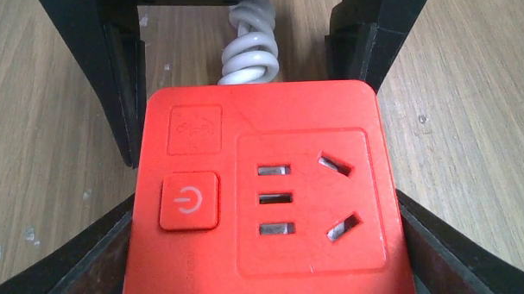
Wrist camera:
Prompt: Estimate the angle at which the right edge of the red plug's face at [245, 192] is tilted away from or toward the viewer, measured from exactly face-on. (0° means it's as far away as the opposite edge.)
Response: Toward by 3 deg.

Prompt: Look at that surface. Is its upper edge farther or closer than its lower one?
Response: Farther.

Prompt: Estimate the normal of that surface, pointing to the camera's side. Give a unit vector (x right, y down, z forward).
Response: [-0.01, -0.32, -0.95]

